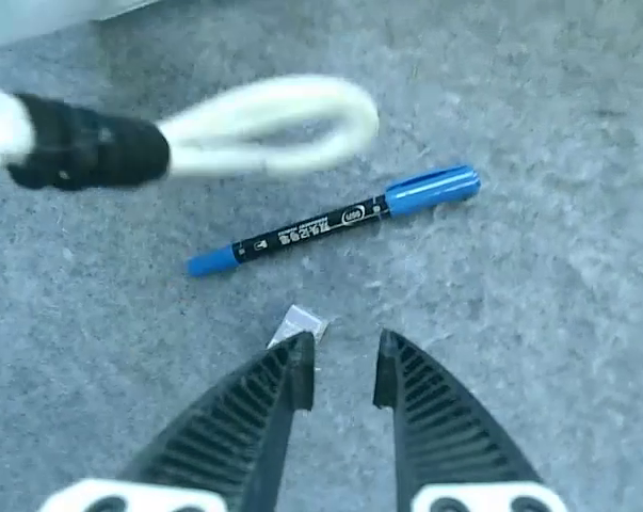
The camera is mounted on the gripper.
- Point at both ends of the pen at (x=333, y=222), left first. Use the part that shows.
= (x=188, y=271) and (x=477, y=173)
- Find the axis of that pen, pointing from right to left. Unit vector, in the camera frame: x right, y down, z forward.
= x=-0.93, y=0.30, z=0.23
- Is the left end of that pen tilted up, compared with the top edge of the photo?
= No.
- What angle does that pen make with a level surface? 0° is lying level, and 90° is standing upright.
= 1 deg.
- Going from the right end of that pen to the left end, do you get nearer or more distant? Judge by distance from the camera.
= More distant.
